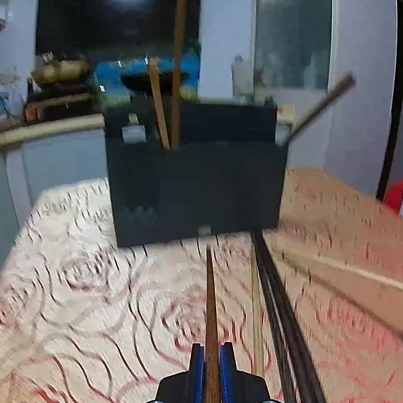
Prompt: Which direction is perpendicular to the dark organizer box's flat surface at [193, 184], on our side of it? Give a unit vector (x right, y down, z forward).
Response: x=0.28, y=0.36, z=-0.89

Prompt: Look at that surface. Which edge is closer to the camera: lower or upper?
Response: Upper.

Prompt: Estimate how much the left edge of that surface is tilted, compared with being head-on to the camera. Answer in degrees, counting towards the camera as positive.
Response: 16

